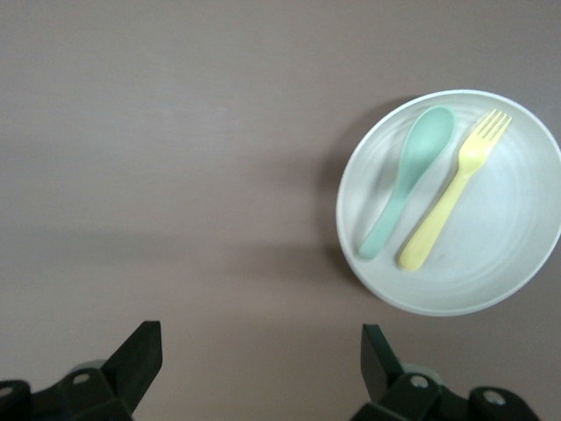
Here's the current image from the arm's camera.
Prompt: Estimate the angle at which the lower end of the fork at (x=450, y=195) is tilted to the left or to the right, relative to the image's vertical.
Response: Left by 30 degrees.

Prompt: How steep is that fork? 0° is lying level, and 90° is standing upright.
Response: 1 degree.

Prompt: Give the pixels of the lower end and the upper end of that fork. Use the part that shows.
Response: (x=406, y=270) and (x=499, y=110)

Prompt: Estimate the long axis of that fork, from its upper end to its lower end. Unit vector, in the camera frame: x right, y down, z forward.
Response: (-0.44, 0.88, 0.17)

